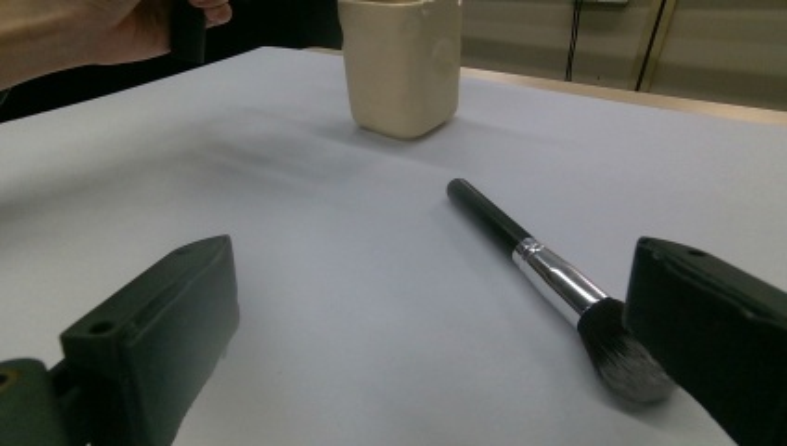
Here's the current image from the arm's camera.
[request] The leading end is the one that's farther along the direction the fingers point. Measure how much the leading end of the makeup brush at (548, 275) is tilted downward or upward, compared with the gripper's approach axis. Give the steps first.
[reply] Ends: upper (453, 179); lower (668, 396)
Axis, lower to upper (right, down, forward): [-0.31, -0.51, 0.80]
Fingers: [-0.01, -0.31, 0.95]
Result: 14° up
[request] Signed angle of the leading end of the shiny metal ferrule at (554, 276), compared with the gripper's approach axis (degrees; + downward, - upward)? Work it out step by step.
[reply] Ends: left (519, 243); right (591, 311)
Axis, right to left (right, down, forward): [-0.35, -0.51, 0.79]
Fingers: [-0.01, -0.31, 0.95]
Result: -15
